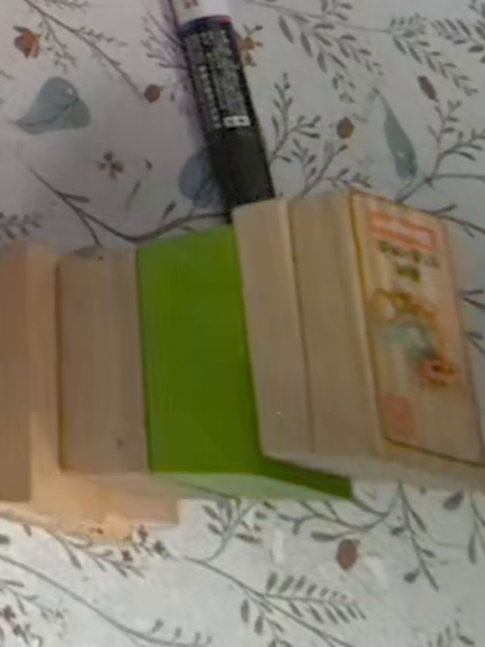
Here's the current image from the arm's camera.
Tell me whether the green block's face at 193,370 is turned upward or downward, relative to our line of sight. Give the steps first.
Normal (right, down, forward): x=-0.64, y=-0.20, z=-0.74
Result: up

